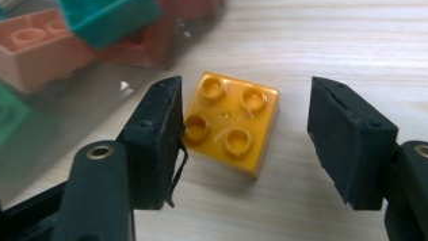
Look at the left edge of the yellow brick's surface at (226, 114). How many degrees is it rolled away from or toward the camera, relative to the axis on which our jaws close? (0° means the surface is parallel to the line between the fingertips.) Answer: Away by 12°
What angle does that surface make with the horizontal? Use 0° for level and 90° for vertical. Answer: 1°
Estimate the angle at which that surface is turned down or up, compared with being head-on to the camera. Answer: Up by 20°
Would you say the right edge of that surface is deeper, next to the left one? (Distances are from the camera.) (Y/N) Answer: N
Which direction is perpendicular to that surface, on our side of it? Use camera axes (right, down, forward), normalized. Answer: x=-0.23, y=-0.32, z=-0.92
